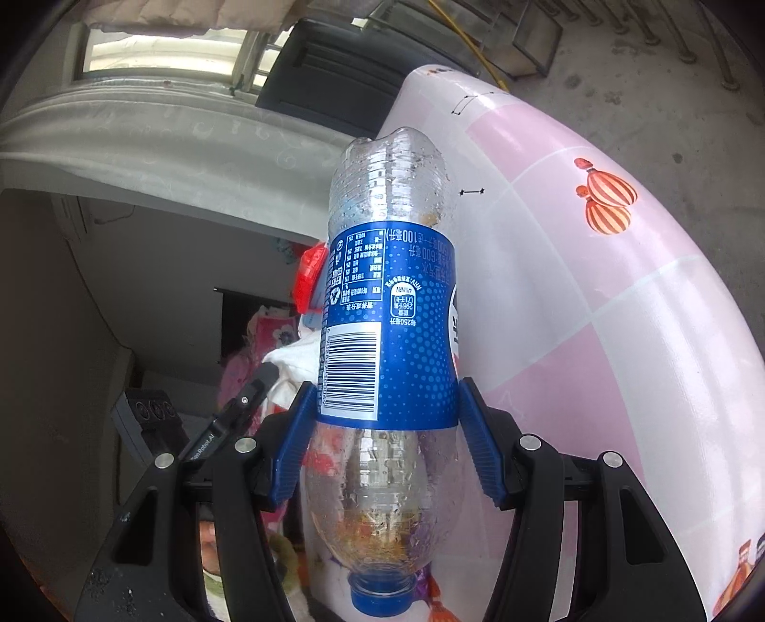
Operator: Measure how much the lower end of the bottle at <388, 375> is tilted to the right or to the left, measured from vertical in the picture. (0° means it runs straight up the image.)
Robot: 2 degrees to the left.
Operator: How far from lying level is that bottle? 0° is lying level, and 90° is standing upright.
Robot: 3 degrees.
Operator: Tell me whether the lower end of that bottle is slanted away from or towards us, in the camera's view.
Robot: Towards us.
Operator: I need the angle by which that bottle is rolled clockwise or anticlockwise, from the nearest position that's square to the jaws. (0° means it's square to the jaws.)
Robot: 2 degrees clockwise.
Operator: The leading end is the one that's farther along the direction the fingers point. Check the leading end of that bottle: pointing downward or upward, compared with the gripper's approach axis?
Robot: Upward.
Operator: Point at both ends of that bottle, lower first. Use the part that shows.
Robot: <381, 616> and <395, 127>
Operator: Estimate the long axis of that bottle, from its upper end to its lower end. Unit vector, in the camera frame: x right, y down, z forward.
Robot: (-0.03, 0.96, -0.28)
